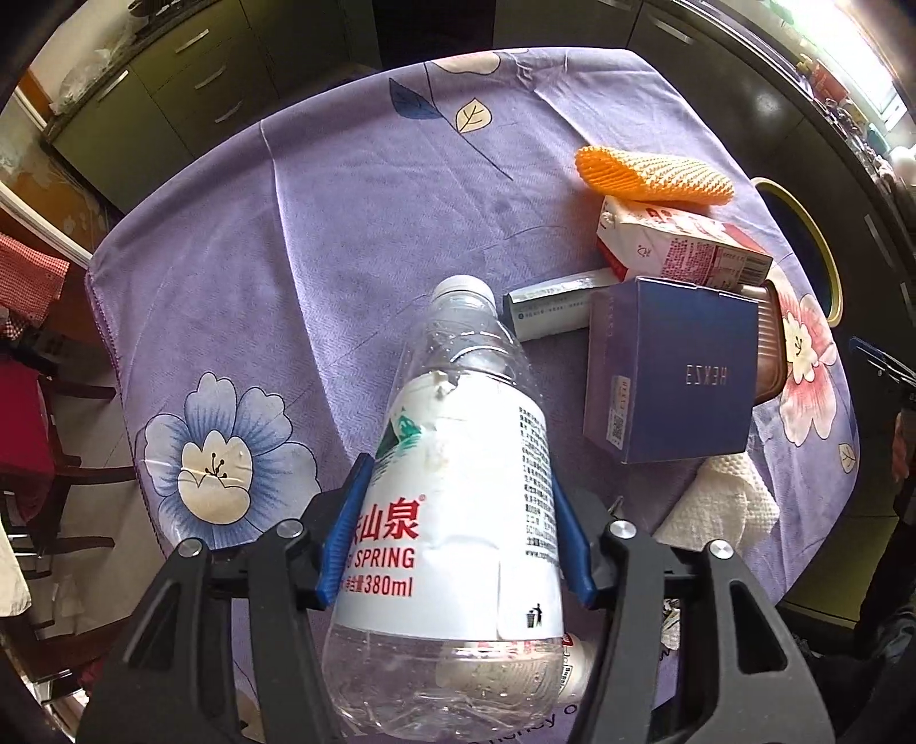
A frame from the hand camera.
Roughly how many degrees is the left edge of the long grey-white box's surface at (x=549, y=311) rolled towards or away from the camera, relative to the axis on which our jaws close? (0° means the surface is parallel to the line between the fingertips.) Towards by 6 deg.
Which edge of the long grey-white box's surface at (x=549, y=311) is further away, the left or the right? Right.
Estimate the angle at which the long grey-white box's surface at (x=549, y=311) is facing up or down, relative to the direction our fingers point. Down by 17 deg.
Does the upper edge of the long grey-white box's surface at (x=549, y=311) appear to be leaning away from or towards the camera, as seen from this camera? Towards.
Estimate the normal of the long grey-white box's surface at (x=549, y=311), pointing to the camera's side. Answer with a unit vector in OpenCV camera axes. [0.12, 0.52, -0.84]
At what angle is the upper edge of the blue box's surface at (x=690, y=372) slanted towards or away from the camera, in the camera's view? Towards by 6 deg.
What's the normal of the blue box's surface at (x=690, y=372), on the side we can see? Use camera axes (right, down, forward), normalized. [0.00, 0.08, -1.00]
